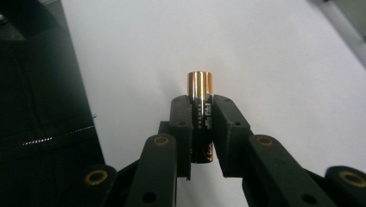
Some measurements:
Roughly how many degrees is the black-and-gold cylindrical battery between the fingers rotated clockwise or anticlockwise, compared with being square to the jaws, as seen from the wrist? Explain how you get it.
Ends: upper x=199, y=71; lower x=203, y=162
Axis, lower to upper (right, down, forward): x=-0.02, y=-0.98, z=0.18
Fingers: x=-0.01, y=-0.31, z=0.95
Result: Anticlockwise by 2°.
